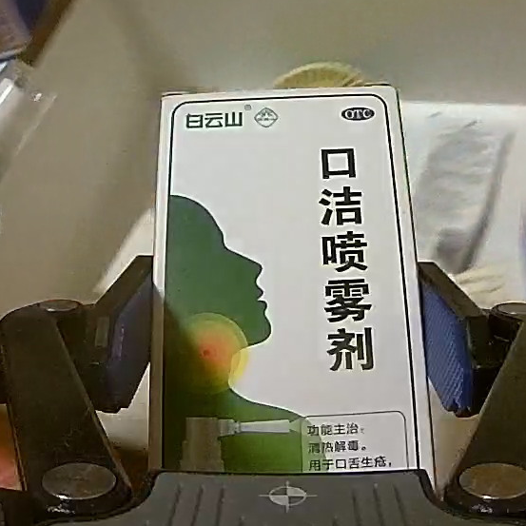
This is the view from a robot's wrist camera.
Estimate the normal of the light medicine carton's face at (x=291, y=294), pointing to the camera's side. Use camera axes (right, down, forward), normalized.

[-0.07, -0.31, -0.95]

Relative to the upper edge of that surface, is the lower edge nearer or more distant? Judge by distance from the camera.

Nearer.

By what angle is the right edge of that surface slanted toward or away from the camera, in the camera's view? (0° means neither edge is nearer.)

Toward the camera by 2°.

